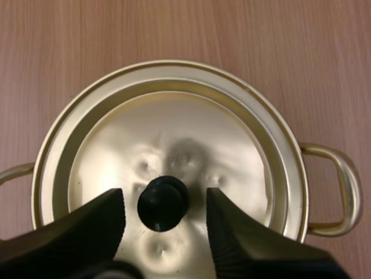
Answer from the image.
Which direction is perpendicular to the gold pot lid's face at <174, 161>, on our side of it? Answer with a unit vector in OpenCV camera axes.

(-0.09, -0.10, -0.99)

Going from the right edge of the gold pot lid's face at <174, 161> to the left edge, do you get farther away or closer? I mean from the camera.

farther away

